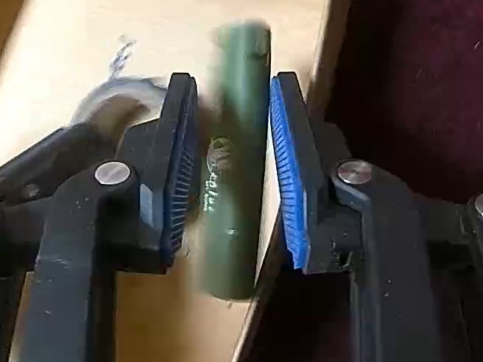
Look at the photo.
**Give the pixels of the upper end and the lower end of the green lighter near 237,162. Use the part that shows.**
248,21 and 224,300

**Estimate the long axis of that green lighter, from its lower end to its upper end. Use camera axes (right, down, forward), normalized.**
[0.08, -1.00, -0.01]

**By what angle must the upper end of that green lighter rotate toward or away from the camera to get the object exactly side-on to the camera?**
Turn it toward the camera by 2 degrees.

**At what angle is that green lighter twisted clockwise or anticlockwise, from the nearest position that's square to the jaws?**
Clockwise by 6 degrees.

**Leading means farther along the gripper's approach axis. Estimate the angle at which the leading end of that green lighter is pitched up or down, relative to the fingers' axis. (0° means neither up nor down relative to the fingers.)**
Up by 49 degrees.

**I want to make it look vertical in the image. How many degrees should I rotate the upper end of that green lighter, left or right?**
Turn it left by 5 degrees.

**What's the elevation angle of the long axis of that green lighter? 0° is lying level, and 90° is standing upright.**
1 degree.

